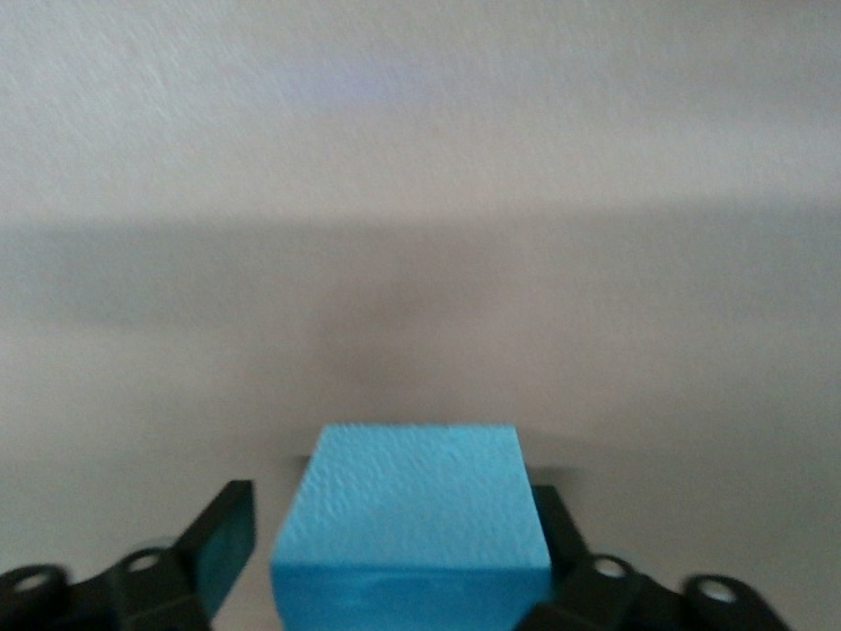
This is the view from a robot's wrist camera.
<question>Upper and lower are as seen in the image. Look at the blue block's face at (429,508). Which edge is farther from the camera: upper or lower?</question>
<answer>The upper edge.</answer>
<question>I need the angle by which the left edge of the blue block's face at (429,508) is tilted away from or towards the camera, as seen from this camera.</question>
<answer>2 deg towards the camera.</answer>
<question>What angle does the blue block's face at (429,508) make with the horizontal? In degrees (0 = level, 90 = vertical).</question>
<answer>82 deg.</answer>
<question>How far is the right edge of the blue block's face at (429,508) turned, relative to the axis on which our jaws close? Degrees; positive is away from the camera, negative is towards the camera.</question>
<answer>2</answer>
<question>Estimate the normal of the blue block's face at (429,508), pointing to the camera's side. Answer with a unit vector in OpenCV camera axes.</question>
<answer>(0.01, -0.90, -0.44)</answer>
